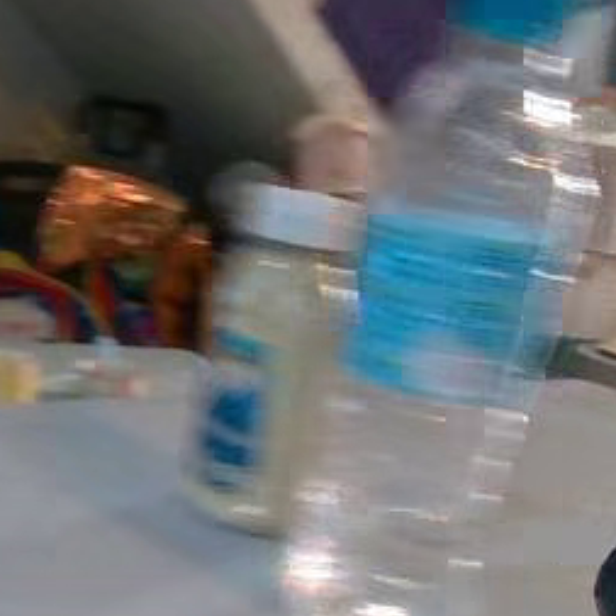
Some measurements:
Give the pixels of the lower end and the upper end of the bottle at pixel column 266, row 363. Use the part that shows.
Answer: column 229, row 527 and column 305, row 190
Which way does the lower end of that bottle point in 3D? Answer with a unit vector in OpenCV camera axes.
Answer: (-0.22, 0.98, 0.01)
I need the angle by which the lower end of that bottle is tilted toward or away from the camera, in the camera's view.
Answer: 4 deg away from the camera
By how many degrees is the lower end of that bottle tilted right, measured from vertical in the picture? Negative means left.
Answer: -13
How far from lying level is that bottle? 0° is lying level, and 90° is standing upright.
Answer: 81 deg
